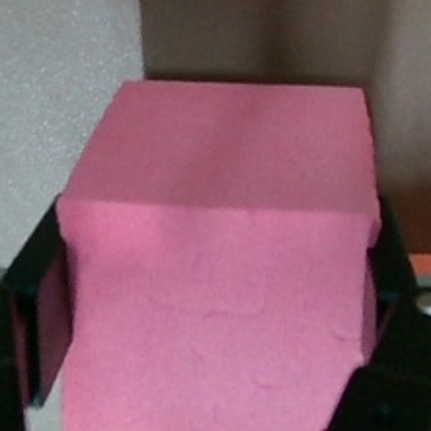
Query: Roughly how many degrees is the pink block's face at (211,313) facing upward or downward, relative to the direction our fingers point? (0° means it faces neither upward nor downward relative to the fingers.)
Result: 6 deg down
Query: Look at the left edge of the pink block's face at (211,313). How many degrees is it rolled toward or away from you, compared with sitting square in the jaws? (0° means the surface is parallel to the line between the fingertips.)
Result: 2 deg away
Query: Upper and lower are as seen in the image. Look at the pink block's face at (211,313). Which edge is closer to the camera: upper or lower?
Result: upper
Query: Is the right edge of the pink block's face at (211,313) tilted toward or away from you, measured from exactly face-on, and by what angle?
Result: 7 deg toward
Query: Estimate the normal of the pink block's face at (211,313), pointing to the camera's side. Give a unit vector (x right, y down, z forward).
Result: (-0.10, 0.48, -0.87)
